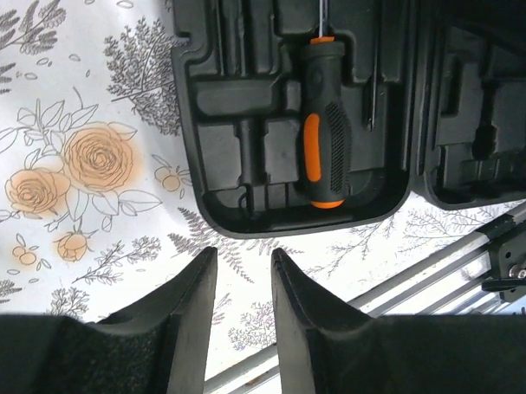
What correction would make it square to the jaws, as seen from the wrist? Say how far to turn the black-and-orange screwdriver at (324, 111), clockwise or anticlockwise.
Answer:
Turn it 6 deg clockwise
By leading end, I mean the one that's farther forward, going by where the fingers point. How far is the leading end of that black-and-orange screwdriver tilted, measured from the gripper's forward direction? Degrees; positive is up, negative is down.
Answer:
50
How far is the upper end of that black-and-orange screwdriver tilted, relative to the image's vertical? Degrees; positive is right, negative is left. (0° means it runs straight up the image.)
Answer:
-3
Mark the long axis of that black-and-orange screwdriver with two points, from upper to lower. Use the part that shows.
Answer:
(319, 0) and (328, 208)
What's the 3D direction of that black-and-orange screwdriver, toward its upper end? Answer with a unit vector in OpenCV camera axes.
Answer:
x=-0.08, y=-0.99, z=-0.14
